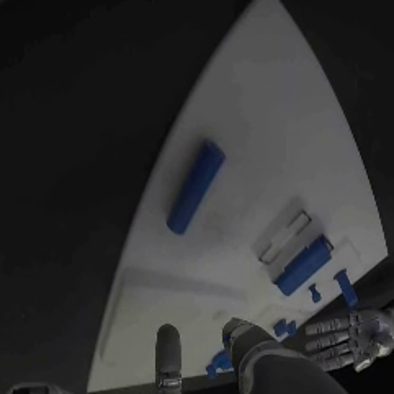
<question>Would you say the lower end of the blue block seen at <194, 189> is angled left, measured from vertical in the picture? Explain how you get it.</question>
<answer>Ends: lower <173, 231>; upper <217, 147>
Result: Yes.</answer>
